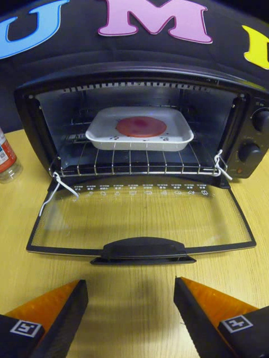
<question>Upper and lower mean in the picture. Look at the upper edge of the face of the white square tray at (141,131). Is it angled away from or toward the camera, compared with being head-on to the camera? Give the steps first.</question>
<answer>Normal (right, down, forward): [-0.01, -0.66, -0.75]
Result: away</answer>
